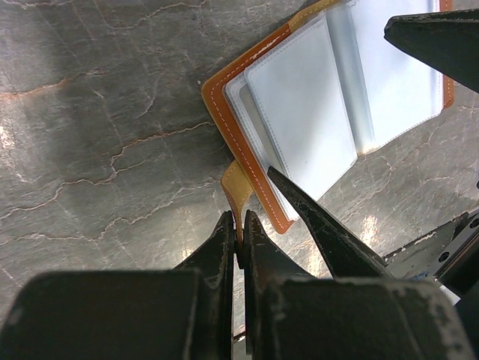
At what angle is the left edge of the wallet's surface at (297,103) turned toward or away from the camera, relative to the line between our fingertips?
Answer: 33° toward the camera
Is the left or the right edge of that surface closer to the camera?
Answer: The left edge
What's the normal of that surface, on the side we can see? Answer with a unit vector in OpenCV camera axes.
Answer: (0.53, 0.28, -0.80)
